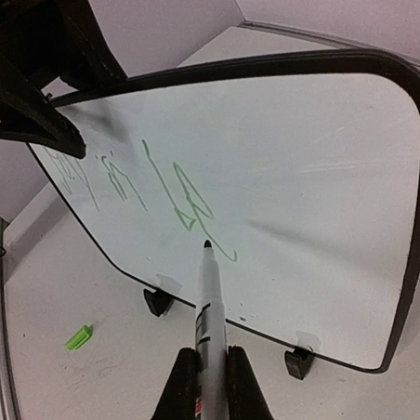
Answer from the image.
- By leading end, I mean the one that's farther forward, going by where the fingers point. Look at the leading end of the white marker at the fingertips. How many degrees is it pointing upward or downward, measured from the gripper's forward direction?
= 1 deg up
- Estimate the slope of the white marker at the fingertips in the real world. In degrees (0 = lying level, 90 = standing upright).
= 20 deg
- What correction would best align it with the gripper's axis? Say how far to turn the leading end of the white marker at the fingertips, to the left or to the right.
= turn it 2 deg right
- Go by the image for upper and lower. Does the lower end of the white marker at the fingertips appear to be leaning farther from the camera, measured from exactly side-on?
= no
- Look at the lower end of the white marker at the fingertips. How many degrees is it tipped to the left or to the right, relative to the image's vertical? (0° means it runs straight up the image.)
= 2 deg right
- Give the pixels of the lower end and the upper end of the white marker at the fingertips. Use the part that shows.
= (214, 419) and (208, 241)
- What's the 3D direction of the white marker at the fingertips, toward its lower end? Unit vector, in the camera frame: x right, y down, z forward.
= x=0.02, y=0.50, z=-0.86
